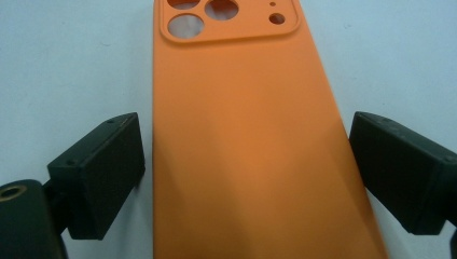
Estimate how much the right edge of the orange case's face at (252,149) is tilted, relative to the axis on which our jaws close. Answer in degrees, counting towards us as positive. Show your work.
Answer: Normal (right, down, forward): x=0.00, y=-0.41, z=-0.91
Line between the fingertips: x=1.00, y=0.01, z=0.01
Result: 1
